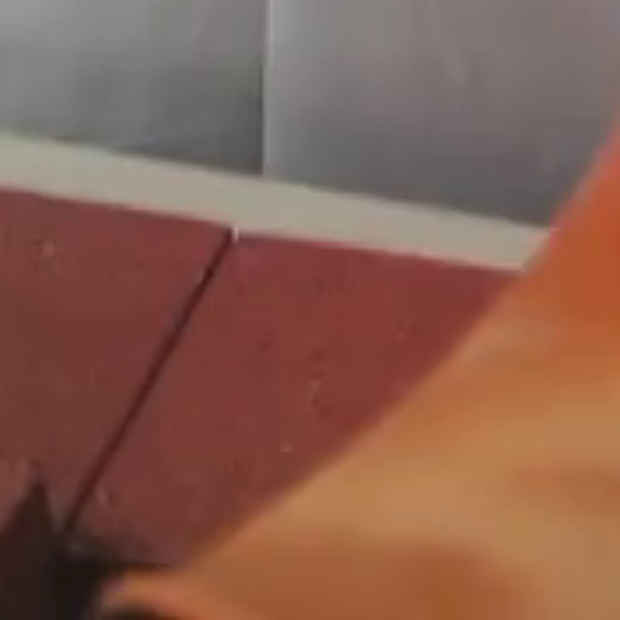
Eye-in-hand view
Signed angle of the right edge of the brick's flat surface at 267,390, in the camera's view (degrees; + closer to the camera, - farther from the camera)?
1
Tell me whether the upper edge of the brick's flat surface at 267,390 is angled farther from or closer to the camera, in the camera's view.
farther
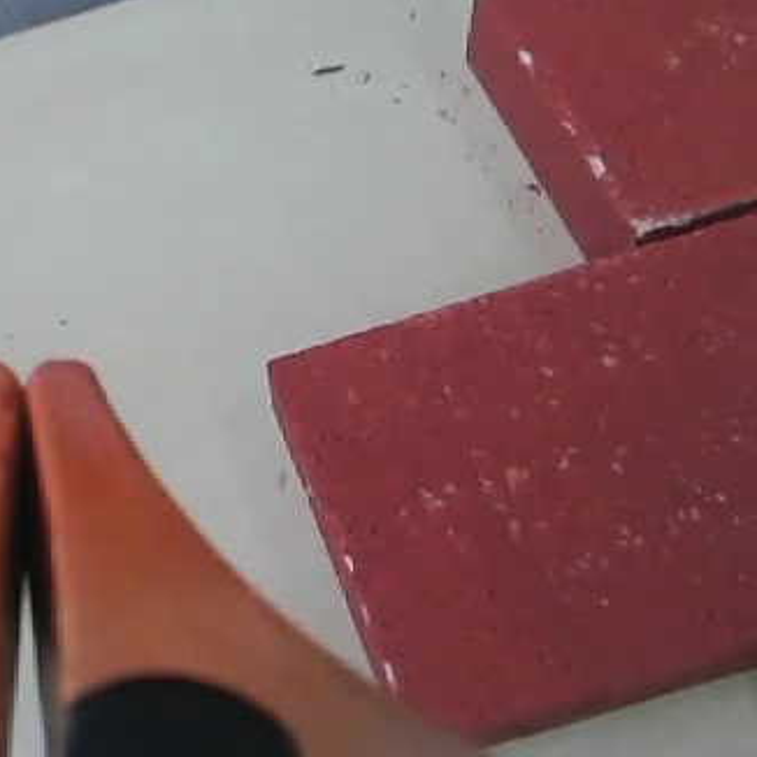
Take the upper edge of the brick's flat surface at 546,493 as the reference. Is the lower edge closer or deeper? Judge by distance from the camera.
closer
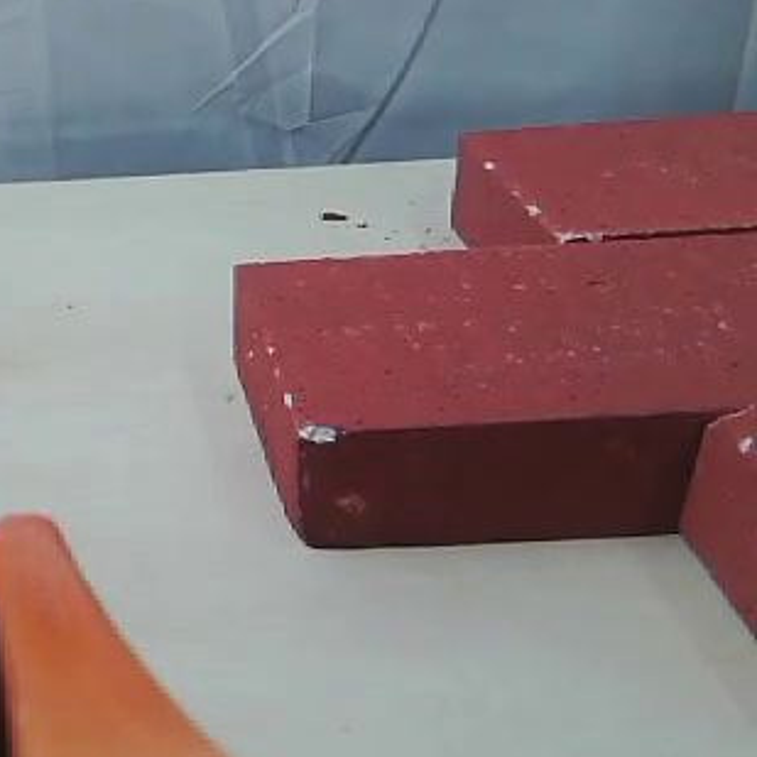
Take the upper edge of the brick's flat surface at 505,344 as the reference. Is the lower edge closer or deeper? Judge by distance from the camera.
closer
